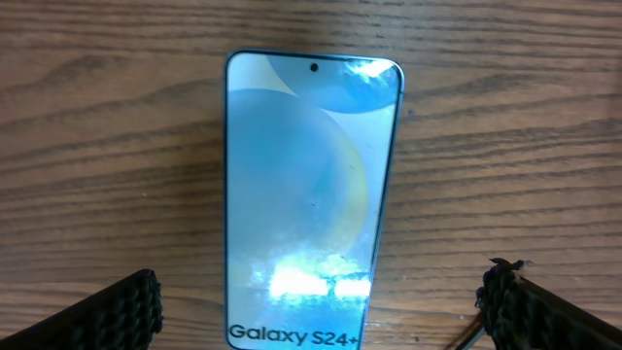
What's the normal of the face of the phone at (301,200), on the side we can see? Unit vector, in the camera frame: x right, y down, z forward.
(-0.02, 0.30, -0.95)

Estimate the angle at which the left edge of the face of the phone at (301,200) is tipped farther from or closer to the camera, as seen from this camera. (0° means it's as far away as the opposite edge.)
Farther by 3°.

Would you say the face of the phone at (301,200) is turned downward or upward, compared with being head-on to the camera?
Down.

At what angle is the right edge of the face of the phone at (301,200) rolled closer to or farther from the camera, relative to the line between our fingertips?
Closer by 1°.

